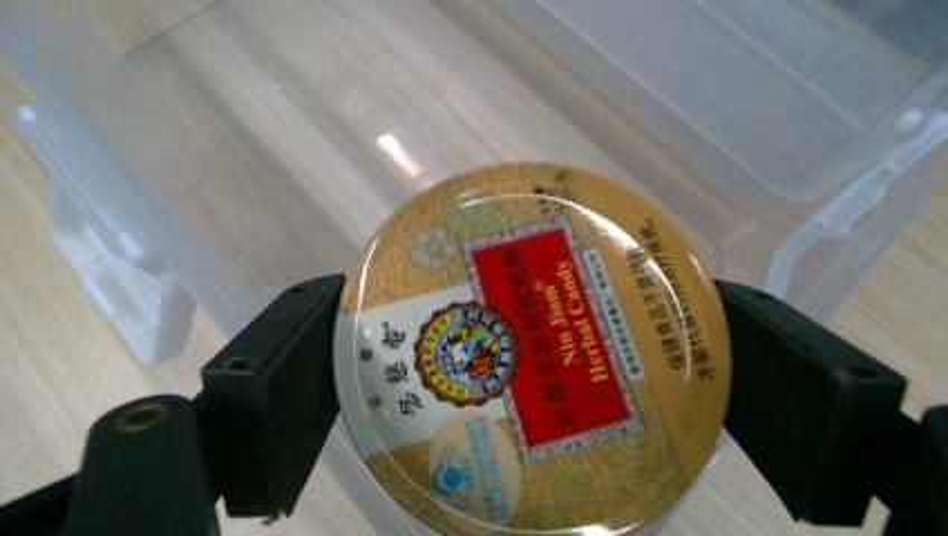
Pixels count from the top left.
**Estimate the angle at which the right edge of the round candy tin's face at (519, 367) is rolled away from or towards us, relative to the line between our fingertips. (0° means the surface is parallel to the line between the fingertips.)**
Towards us by 2 deg

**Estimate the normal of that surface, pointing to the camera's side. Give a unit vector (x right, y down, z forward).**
x=-0.02, y=-0.28, z=-0.96

